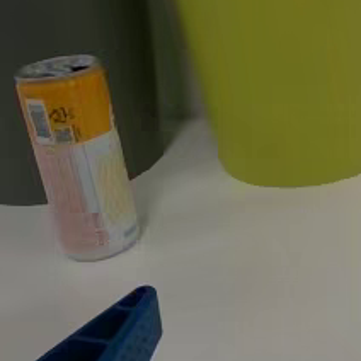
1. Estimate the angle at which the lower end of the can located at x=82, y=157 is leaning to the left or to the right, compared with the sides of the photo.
to the right by 15 degrees
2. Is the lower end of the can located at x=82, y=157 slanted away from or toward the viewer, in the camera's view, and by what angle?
away from the viewer by 20 degrees
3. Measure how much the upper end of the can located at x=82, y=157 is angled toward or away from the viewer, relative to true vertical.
away from the viewer by 1 degree
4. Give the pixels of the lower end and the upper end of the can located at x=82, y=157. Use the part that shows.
x=109, y=256 and x=54, y=57
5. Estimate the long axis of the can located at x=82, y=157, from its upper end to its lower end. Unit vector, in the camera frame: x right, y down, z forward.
x=0.21, y=0.90, z=0.39
